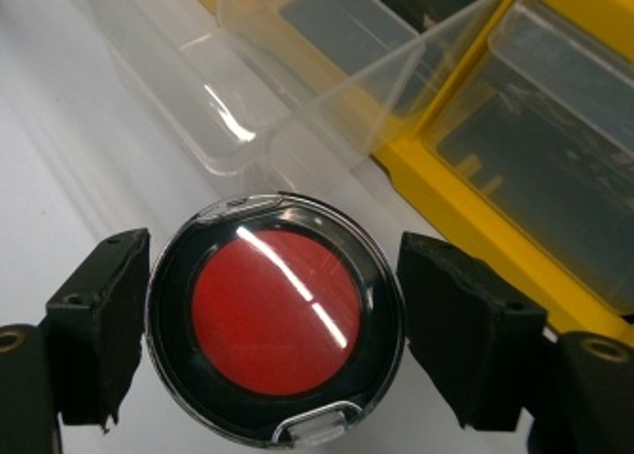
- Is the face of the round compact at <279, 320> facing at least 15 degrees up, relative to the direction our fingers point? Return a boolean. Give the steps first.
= Normal (right, down, forward): x=0.17, y=-0.35, z=-0.92
Fingers: x=-0.20, y=-0.31, z=0.93
Result: True
